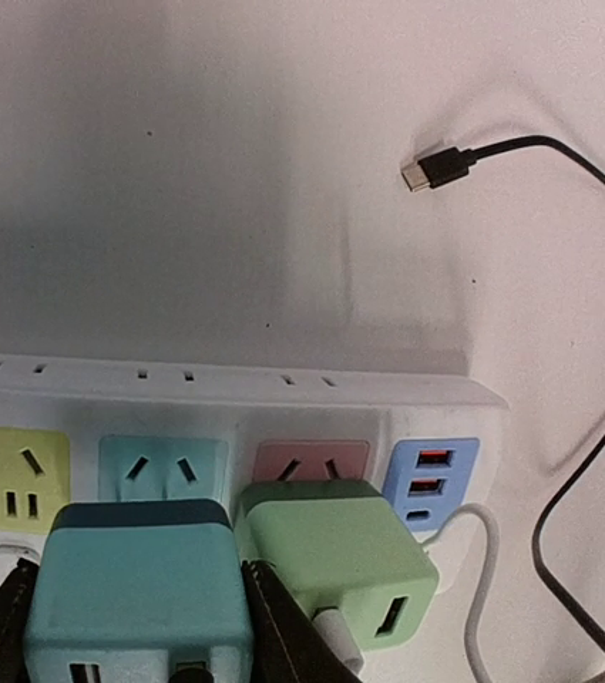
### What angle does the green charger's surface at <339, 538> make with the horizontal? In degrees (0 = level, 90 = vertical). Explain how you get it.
Normal (right, down, forward): (0.11, -0.96, -0.24)
Up: (0.32, 0.24, -0.92)
Result: 88 degrees

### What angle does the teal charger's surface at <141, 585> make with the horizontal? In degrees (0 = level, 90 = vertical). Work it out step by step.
Normal (right, down, forward): (0.09, -0.95, -0.31)
Up: (0.32, 0.24, -0.92)
Result: 85 degrees

